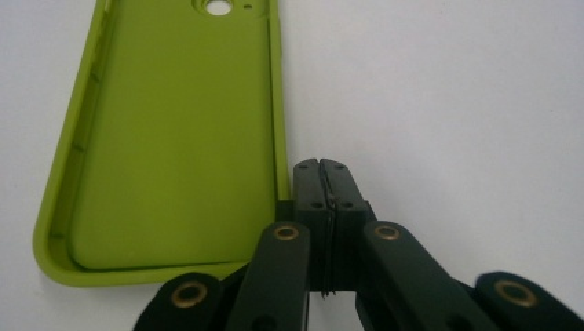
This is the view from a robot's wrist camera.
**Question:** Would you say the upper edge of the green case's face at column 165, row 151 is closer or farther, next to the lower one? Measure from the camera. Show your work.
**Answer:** Normal (right, down, forward): (0.06, -0.39, -0.92)
Result: farther

